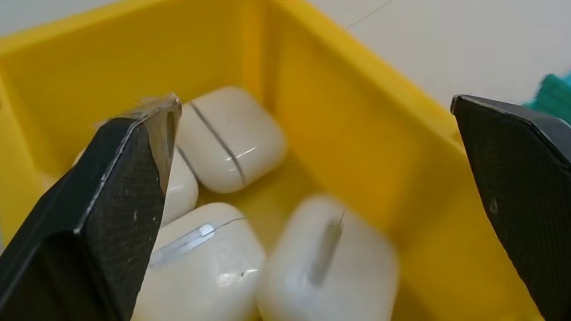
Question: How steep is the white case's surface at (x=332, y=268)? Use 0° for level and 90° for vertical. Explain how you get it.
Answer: Normal (right, down, forward): [0.06, -0.62, -0.78]
Up: [0.04, -0.54, -0.84]
Result: 6°

